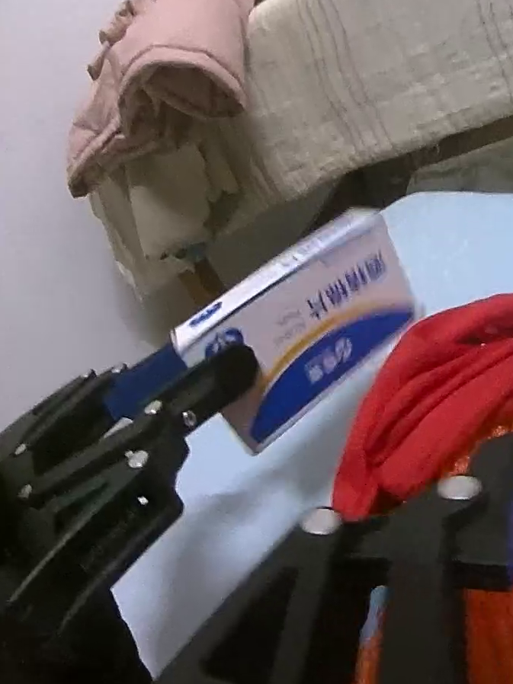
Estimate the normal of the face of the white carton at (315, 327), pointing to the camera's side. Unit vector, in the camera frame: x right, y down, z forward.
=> x=0.24, y=0.28, z=-0.93
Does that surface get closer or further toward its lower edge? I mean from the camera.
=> Further.
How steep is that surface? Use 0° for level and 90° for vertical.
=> 88°.
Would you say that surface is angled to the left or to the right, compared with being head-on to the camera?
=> Right.
